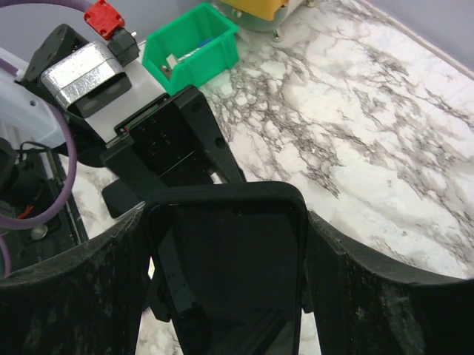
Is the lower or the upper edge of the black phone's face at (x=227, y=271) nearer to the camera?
Upper
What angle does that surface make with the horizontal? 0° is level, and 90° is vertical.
51 degrees
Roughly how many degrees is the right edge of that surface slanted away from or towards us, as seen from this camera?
7 degrees towards
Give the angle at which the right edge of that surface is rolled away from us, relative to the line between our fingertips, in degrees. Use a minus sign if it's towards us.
-3
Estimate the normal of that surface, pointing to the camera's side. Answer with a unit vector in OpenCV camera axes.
[-0.06, 0.44, -0.90]
